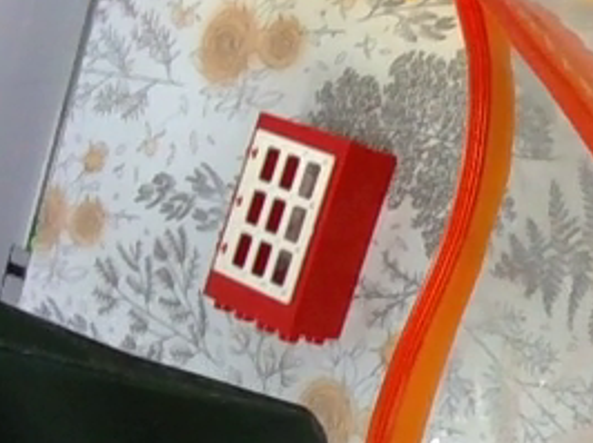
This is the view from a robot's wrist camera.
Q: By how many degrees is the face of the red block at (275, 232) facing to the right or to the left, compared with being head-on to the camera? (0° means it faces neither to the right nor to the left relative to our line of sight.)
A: Left by 48°.
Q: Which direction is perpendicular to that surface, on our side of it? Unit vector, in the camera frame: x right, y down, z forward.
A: x=-0.72, y=-0.15, z=-0.68
